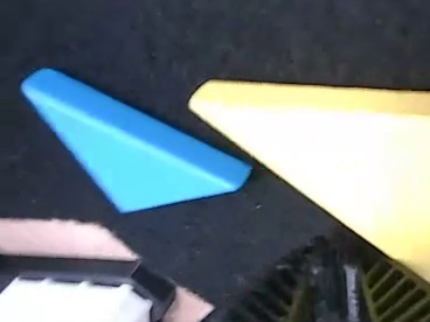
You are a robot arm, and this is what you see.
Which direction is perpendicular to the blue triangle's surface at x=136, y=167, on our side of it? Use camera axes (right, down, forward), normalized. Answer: x=-0.49, y=0.59, z=-0.64
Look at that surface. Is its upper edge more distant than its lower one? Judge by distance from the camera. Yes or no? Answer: No
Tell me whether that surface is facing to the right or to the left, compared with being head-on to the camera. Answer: To the left
